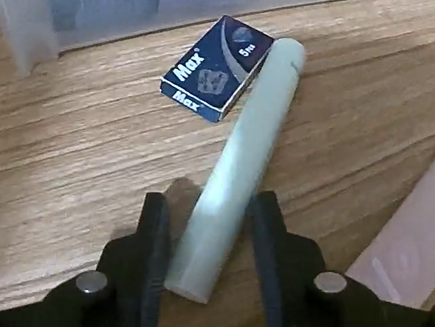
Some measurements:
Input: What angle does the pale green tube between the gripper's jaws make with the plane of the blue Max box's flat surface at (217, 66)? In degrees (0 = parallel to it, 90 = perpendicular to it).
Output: 1 deg.
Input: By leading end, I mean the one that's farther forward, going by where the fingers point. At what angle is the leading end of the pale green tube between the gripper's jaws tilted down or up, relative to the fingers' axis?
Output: 38 deg up.
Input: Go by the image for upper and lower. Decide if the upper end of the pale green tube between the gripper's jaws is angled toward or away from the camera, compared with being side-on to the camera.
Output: Away.
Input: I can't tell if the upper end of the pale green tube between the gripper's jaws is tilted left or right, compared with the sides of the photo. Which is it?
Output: Right.
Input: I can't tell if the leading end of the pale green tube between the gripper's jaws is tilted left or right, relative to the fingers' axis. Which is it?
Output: Right.
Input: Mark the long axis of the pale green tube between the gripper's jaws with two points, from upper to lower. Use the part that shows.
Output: (295, 40) and (181, 296)
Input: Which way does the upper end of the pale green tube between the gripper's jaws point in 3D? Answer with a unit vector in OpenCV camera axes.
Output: x=0.39, y=-0.81, z=0.45
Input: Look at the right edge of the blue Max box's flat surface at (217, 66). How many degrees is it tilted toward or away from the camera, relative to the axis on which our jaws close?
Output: 5 deg away.
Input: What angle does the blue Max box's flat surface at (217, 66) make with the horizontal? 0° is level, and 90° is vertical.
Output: 2 deg.
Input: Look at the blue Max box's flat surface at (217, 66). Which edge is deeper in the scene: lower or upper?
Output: Upper.
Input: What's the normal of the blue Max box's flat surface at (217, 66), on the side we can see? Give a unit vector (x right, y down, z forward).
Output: x=0.11, y=-0.43, z=-0.90
